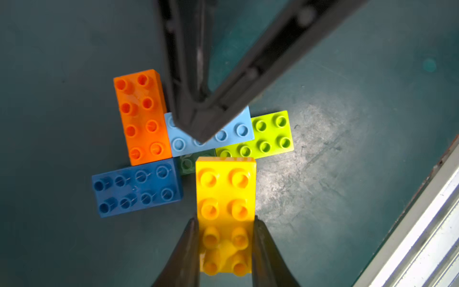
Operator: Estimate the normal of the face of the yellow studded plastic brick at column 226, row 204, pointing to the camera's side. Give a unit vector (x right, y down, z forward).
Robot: x=0.00, y=0.10, z=-1.00
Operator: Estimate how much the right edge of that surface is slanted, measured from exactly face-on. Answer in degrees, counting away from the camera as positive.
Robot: -1
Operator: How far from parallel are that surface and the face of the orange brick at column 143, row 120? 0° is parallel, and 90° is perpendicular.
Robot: 4 degrees
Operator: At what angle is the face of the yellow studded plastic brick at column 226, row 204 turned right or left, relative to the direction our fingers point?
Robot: 0 degrees
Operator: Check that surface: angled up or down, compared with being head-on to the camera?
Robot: down
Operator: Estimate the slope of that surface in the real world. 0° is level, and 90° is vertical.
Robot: 2 degrees
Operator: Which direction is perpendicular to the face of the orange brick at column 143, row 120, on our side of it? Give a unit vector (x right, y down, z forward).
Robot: x=0.01, y=0.04, z=-1.00
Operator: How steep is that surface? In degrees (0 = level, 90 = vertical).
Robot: 2 degrees
